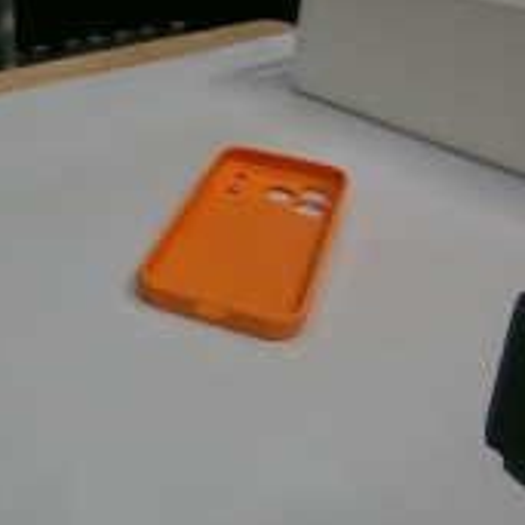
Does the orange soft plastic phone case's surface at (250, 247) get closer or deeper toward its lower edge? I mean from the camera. closer
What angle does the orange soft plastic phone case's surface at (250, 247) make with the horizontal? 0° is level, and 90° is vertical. 1 deg
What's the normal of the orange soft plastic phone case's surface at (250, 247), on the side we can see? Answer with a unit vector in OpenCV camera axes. (0.18, -0.82, -0.55)
